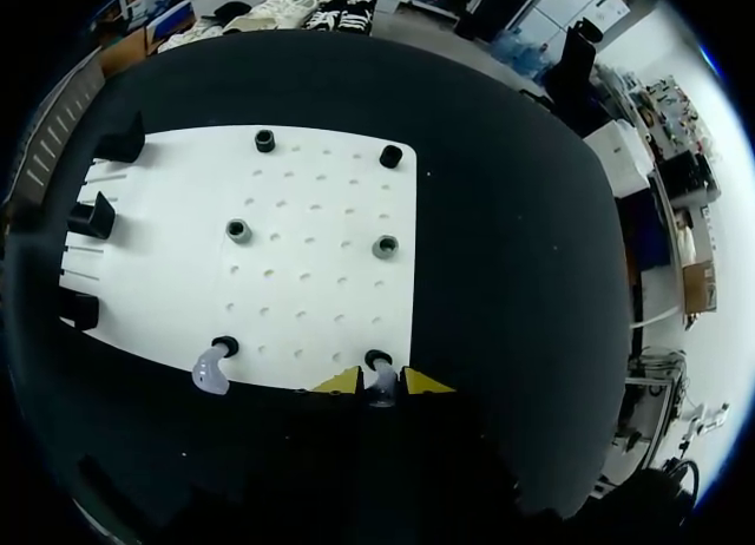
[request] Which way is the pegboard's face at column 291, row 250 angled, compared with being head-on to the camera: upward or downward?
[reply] upward
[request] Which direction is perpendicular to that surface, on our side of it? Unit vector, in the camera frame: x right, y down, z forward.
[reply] x=0.24, y=-0.16, z=-0.96
